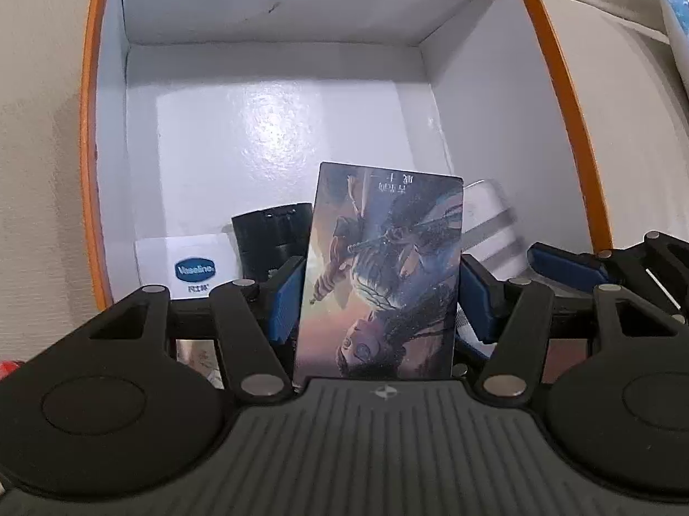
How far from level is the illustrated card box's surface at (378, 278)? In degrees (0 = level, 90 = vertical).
17 deg
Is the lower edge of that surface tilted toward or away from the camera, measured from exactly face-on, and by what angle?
5 deg toward the camera
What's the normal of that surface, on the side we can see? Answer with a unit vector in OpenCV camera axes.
[0.02, -0.13, -0.99]
